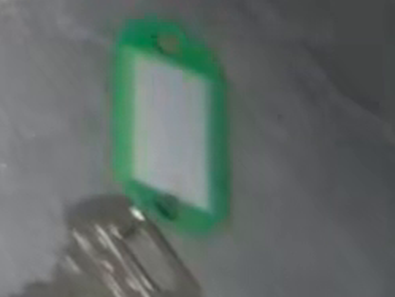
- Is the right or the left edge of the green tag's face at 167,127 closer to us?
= the left edge
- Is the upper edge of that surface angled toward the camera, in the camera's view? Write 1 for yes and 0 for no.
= 0
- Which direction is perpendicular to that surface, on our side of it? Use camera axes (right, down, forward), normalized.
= [0.25, -0.14, -0.96]
